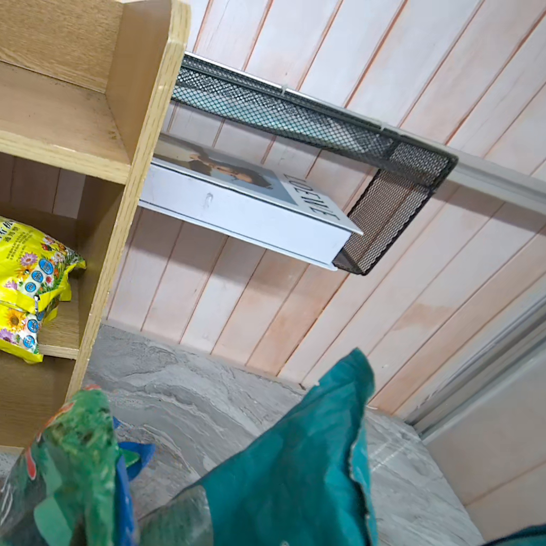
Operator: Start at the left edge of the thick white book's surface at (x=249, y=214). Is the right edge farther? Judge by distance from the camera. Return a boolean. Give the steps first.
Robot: Normal (right, down, forward): [0.24, 0.56, -0.79]
Result: true
